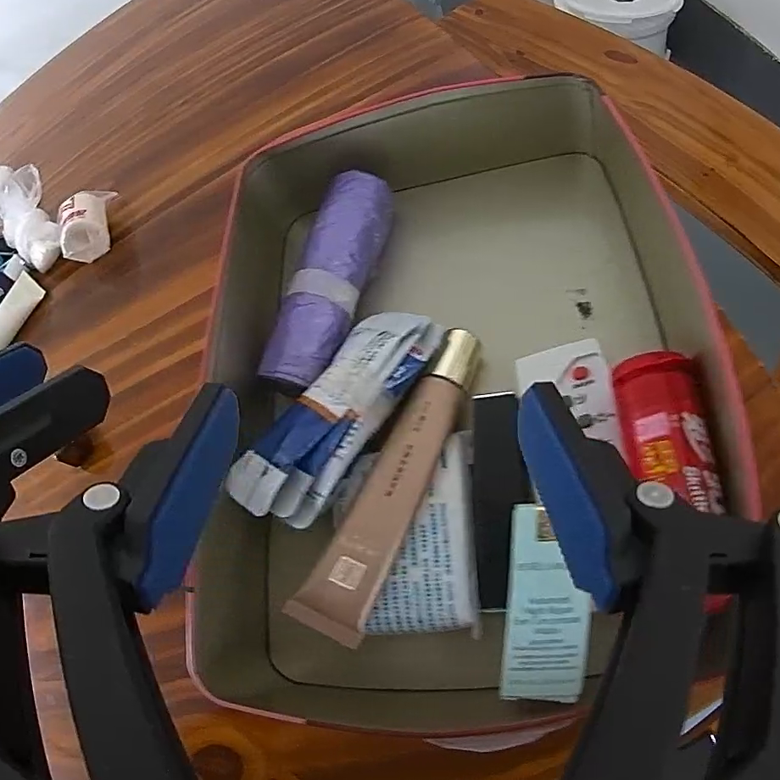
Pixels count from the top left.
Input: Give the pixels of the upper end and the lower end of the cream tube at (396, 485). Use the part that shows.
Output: (469, 332) and (317, 632)
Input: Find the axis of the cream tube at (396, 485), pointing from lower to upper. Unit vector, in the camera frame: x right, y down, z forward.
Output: (0.43, -0.84, 0.33)
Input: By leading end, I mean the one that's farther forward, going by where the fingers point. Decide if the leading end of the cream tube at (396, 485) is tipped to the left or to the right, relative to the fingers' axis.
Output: To the right.
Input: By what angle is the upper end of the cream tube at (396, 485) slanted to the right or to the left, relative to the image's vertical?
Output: To the right by 27°.
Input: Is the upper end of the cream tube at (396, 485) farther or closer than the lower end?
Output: Farther.
